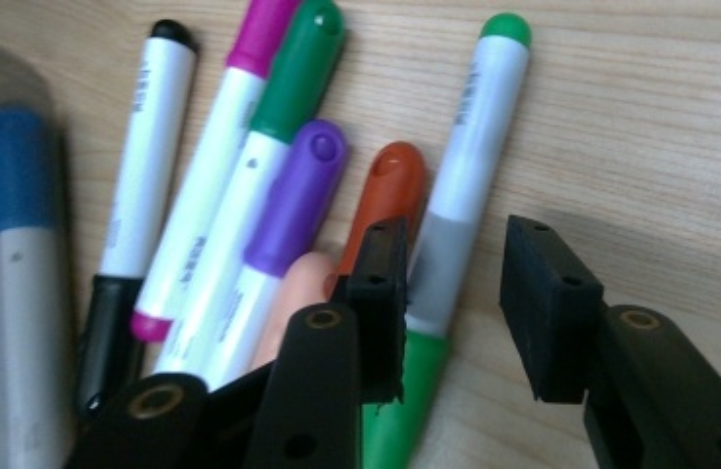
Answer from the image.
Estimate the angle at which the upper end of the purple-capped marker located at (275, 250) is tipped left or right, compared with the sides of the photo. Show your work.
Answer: Ends: upper (335, 125); lower (210, 389)
Result: right by 25 degrees
